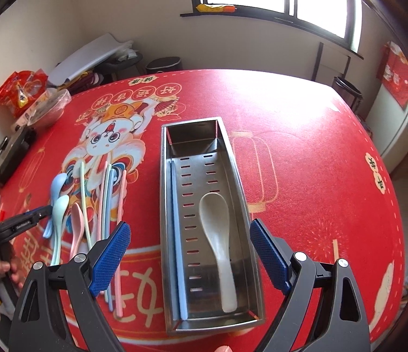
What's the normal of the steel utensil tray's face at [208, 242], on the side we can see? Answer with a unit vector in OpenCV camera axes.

[-0.05, -0.54, -0.84]

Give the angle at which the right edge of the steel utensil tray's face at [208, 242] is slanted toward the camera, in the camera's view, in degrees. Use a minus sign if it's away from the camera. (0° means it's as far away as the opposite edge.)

1

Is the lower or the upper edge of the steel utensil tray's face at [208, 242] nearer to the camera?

the lower edge

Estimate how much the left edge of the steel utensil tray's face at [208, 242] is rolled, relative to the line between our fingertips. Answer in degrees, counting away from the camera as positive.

8

